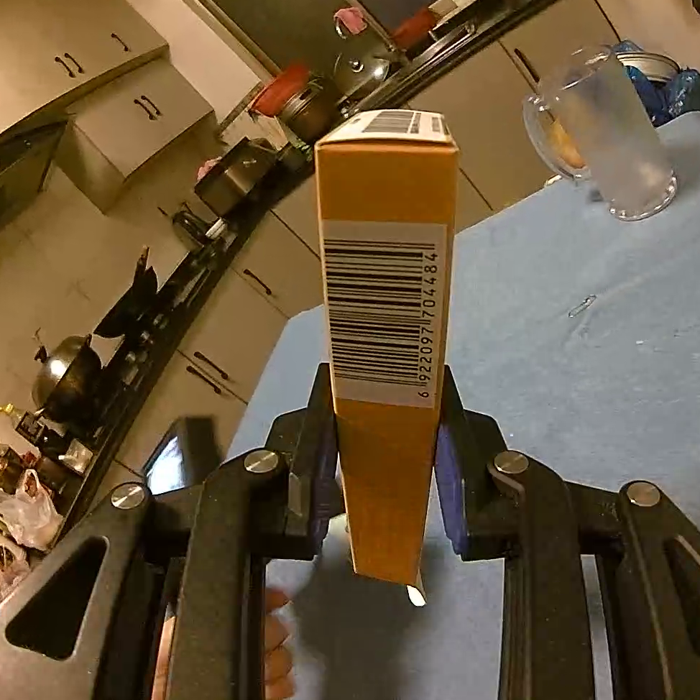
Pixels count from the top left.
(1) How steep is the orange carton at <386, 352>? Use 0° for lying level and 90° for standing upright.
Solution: 51 degrees
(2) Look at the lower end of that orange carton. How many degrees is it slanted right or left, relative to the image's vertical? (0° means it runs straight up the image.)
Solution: Right by 1 degree
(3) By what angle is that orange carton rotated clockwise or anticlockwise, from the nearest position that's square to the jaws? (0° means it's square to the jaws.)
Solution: Anticlockwise by 1 degree
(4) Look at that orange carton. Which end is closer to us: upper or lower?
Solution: The upper end
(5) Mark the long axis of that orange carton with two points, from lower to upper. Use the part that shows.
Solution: <387, 591> and <383, 110>
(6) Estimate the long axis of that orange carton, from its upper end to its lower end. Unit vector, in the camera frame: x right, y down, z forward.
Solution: (0.05, 0.80, 0.59)
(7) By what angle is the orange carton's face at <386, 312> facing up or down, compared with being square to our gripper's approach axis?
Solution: Down by 11 degrees
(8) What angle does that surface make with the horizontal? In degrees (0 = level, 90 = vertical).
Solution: 82 degrees
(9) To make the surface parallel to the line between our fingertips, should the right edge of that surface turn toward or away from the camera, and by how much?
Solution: Turn it away from the camera by 7 degrees
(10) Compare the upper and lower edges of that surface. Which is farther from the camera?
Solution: The lower edge
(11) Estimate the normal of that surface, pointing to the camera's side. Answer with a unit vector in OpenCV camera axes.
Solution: (-0.18, 0.60, -0.78)
